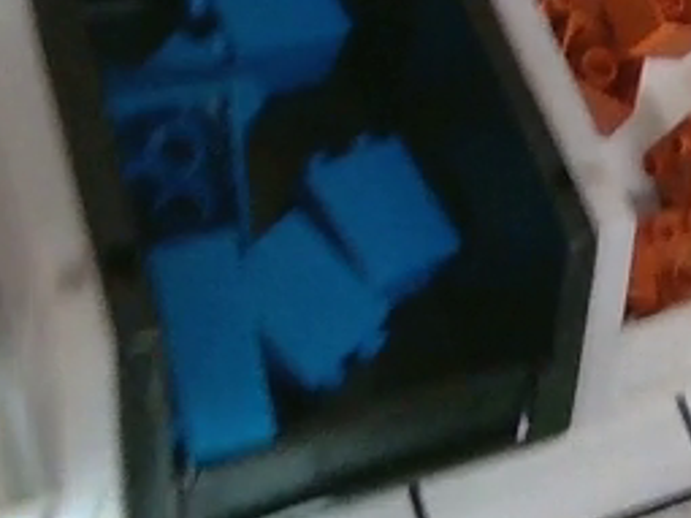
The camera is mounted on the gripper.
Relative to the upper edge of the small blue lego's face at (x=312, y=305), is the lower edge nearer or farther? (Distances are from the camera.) Nearer
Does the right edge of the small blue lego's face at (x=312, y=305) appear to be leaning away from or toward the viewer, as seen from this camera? Away from the viewer
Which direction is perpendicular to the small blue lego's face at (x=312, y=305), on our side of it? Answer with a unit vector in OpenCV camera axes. [0.32, -0.35, -0.88]
